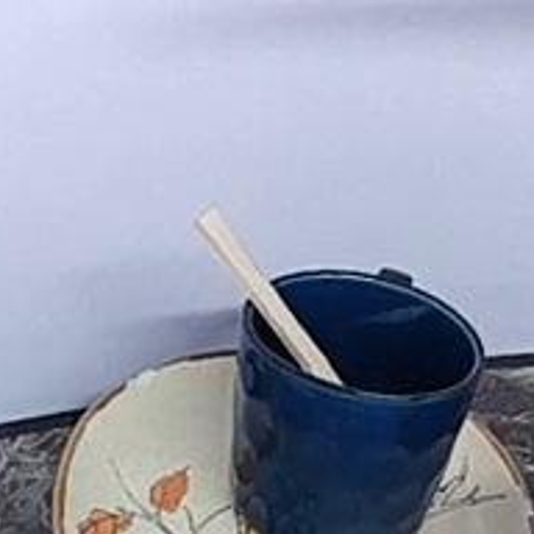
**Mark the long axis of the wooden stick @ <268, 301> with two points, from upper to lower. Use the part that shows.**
<201, 214> and <333, 390>

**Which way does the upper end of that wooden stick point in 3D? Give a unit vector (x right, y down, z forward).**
x=-0.58, y=-0.80, z=-0.16

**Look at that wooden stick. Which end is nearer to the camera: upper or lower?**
Upper.

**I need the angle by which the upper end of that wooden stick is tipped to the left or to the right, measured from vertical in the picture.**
Left by 37°.

